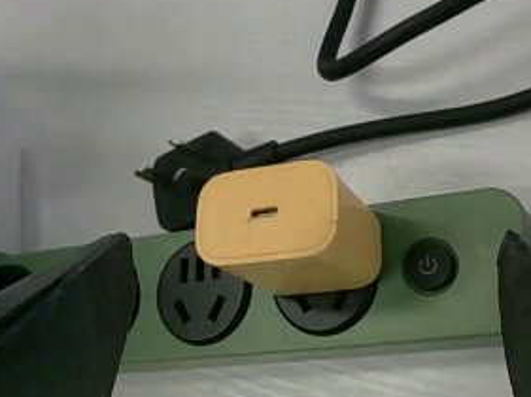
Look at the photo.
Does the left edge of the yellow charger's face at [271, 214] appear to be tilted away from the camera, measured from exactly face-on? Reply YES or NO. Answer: YES
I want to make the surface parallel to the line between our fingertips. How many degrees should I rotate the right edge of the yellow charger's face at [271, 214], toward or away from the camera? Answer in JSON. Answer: {"turn": "away", "degrees": 19}
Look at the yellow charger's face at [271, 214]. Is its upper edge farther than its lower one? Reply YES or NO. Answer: YES
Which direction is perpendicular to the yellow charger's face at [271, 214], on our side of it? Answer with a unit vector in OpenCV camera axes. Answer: (-0.43, -0.29, -0.86)
